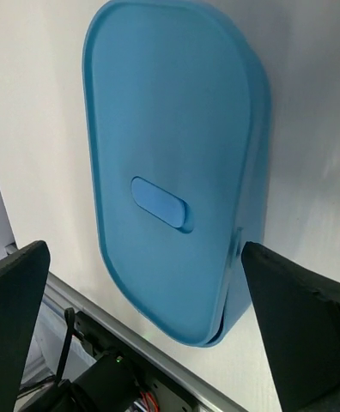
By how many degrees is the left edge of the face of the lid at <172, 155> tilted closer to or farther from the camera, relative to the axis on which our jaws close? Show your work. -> Normal (right, down, forward): x=-0.65, y=0.37, z=-0.66
Line between the fingertips: x=1.00, y=0.01, z=0.06
Result: farther by 43 degrees
